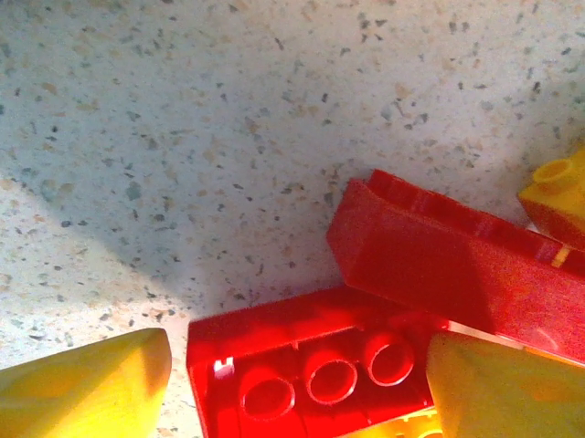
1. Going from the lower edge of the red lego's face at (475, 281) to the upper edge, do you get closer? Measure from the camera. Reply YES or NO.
YES
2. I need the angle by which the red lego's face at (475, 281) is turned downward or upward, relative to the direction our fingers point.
up by 13°
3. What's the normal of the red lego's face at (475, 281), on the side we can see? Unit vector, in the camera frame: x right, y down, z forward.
[0.04, 0.25, -0.97]
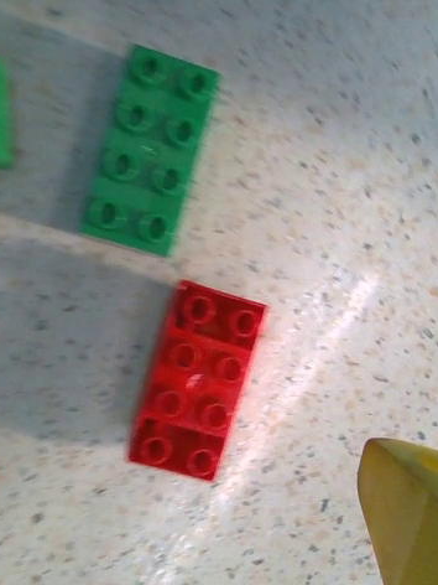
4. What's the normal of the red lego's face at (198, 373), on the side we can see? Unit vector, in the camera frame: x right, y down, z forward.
[0.21, 0.04, -0.98]
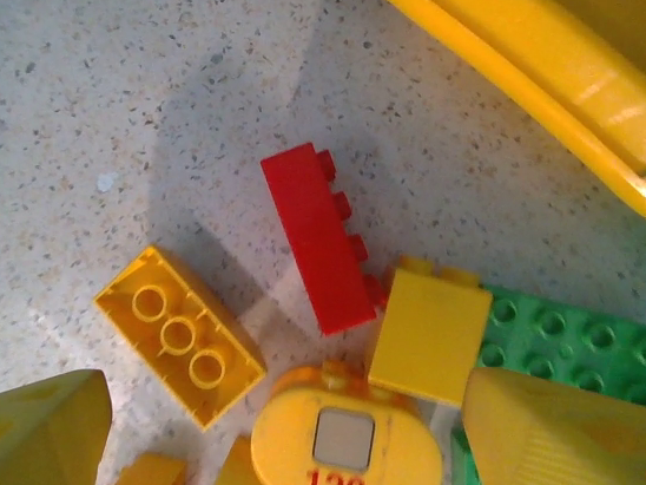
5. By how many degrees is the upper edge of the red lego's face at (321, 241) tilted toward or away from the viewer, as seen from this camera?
away by 1°
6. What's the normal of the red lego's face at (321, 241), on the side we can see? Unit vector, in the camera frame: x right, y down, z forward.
[0.00, -0.01, -1.00]
